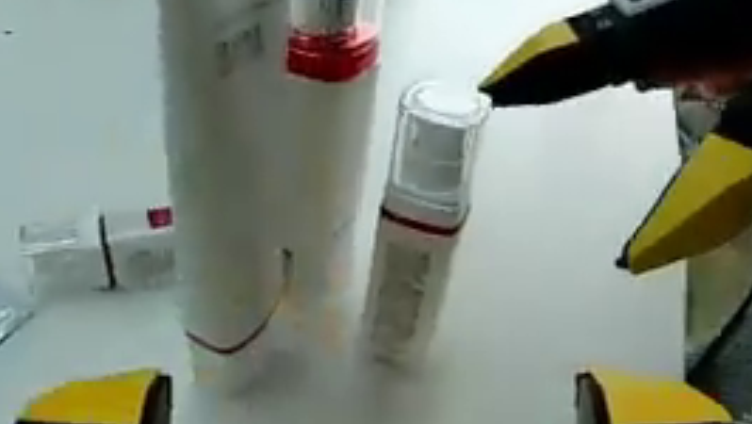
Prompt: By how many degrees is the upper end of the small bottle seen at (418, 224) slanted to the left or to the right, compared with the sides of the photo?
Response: Right by 10°.

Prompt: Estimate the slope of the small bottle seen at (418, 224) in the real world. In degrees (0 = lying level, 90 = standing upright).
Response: 87°.

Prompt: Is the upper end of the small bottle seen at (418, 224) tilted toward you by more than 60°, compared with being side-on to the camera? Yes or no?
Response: No.

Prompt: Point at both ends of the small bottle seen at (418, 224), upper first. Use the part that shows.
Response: (441, 83) and (393, 363)

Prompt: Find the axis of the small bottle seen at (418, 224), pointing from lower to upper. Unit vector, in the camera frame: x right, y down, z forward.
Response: [0.10, -0.83, -0.55]

